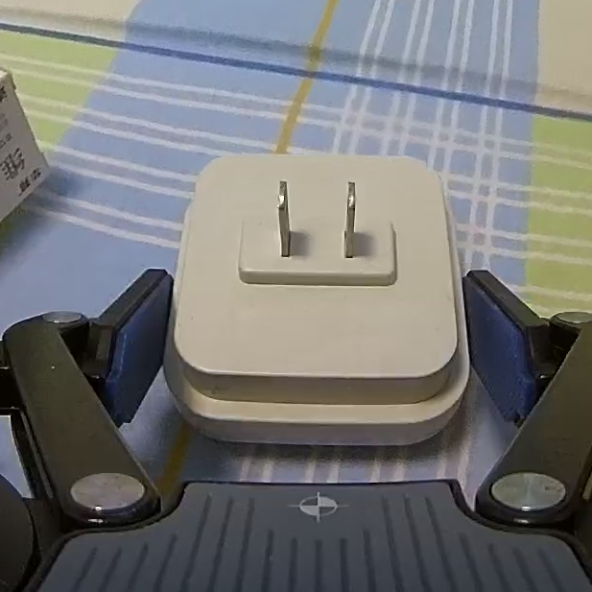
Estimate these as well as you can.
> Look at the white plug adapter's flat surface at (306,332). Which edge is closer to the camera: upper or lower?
Lower
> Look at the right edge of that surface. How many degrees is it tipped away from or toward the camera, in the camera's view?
2° toward
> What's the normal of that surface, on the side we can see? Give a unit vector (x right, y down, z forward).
(-0.04, -0.50, -0.87)
